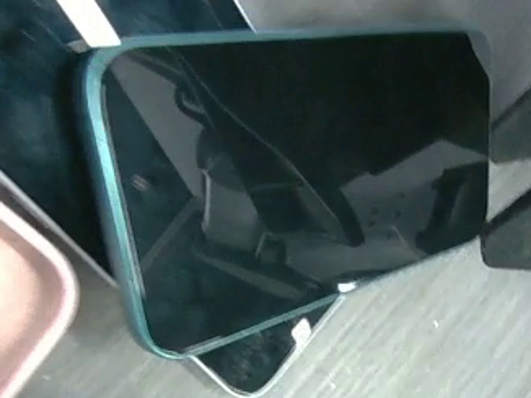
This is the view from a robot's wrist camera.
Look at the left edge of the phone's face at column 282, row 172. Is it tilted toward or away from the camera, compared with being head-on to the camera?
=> Toward the camera
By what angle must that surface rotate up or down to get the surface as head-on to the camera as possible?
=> 0 degrees
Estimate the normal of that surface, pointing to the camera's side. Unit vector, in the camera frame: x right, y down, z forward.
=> [0.59, 0.02, -0.81]
